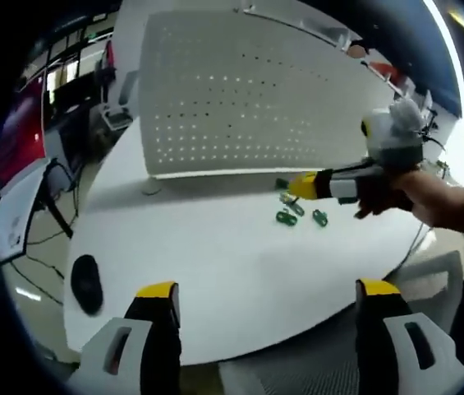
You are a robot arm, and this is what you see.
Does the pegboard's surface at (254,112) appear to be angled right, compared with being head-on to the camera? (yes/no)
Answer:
yes
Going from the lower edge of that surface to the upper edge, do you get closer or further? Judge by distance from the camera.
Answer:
closer
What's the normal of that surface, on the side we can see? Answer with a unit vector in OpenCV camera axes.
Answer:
[0.22, 0.68, -0.70]
